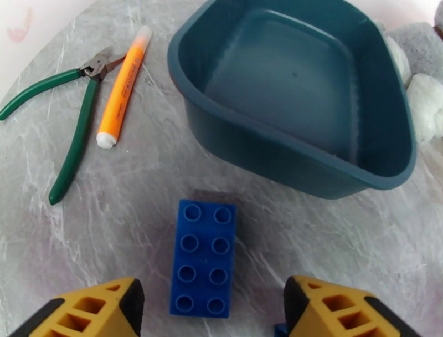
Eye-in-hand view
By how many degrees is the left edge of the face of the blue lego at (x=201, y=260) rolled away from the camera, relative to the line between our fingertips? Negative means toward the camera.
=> -4
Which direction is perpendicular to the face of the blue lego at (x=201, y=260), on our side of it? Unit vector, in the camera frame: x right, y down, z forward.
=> (0.11, -0.39, -0.92)
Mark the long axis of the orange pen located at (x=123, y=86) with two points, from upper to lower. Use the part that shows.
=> (x=147, y=26) and (x=105, y=148)
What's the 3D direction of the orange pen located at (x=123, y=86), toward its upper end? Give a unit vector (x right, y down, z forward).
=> (0.01, -0.92, 0.39)
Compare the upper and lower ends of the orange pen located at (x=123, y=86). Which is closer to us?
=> Lower.
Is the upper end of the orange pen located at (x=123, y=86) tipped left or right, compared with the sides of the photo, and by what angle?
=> 19° right.
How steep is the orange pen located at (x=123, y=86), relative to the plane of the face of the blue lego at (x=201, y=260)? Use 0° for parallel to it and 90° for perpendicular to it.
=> 0°.
